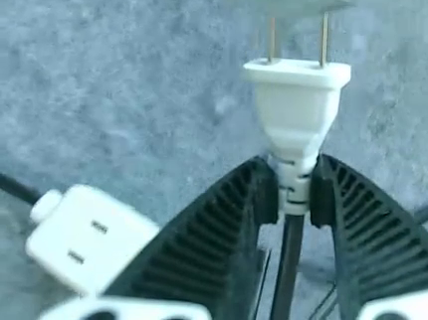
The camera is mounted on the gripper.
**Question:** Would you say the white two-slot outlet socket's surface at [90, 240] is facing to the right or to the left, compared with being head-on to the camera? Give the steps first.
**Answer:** Normal (right, down, forward): (-0.14, -0.15, -0.98)
Result: to the left

